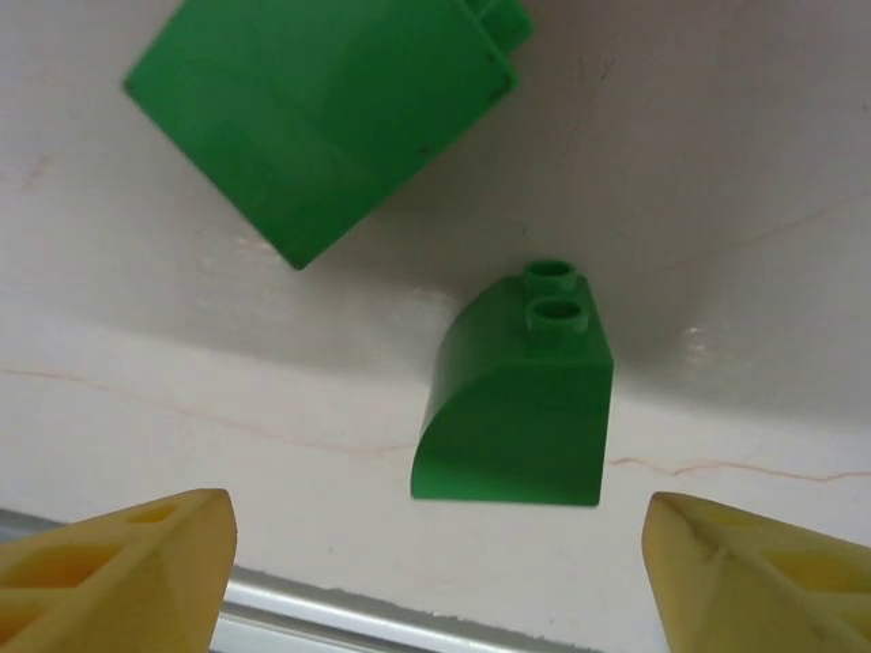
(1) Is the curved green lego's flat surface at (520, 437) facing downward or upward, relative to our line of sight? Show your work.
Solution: Normal (right, down, forward): [-0.13, 0.46, -0.88]
Result: downward
